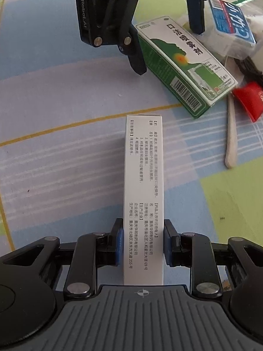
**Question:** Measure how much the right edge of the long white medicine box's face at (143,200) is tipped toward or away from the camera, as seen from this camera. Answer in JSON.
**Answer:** {"direction": "away", "degrees": 5}

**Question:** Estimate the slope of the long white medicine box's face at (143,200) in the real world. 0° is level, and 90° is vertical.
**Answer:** 7 degrees.

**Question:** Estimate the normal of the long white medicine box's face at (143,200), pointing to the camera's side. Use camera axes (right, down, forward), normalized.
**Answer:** x=0.03, y=-0.16, z=-0.99

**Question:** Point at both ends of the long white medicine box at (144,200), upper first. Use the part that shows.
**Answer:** (144,115) and (144,285)

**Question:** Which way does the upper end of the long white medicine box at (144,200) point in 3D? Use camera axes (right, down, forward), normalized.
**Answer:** x=0.01, y=-0.99, z=0.16

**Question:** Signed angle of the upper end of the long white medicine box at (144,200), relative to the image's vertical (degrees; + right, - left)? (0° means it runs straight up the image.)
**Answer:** 0

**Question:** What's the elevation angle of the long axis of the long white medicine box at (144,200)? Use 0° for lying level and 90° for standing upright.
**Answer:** 1 degree.

